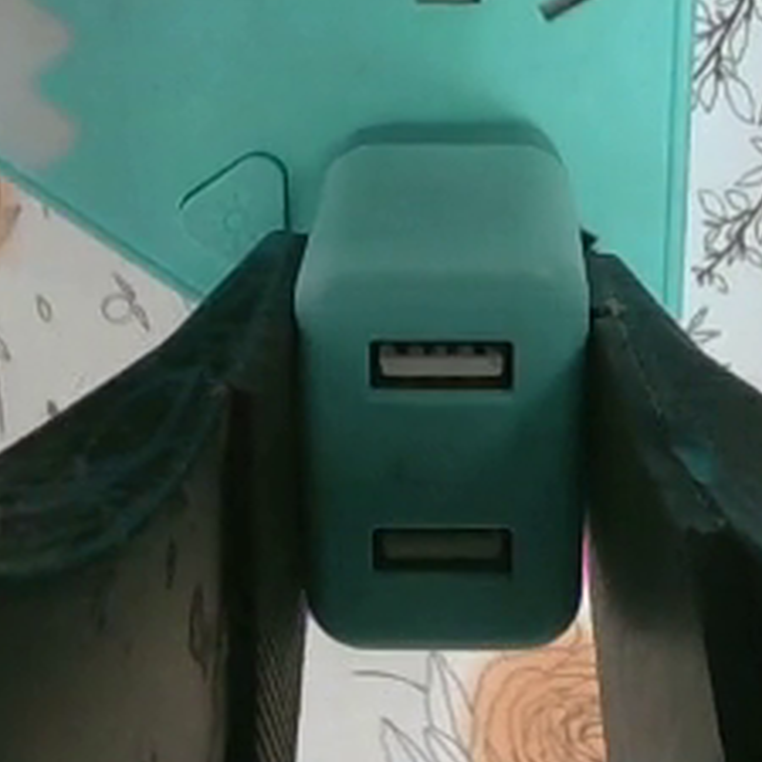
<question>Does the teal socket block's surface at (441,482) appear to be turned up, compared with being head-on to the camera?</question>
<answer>No.</answer>
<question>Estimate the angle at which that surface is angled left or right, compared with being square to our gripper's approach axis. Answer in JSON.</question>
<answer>{"direction": "left", "degrees": 1}</answer>
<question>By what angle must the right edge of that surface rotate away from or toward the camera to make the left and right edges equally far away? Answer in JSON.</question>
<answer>{"turn": "away", "degrees": 2}</answer>
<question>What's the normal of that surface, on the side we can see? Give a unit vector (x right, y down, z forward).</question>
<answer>[-0.08, 0.41, -0.91]</answer>
